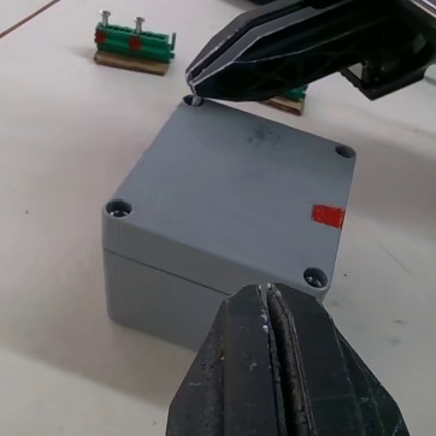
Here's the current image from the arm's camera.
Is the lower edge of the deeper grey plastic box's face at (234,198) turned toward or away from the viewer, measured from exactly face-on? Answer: Toward the viewer.
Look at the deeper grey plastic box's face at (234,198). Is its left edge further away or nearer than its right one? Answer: Nearer.
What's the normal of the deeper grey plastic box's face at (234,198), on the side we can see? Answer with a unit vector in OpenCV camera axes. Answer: x=0.17, y=-0.68, z=-0.71
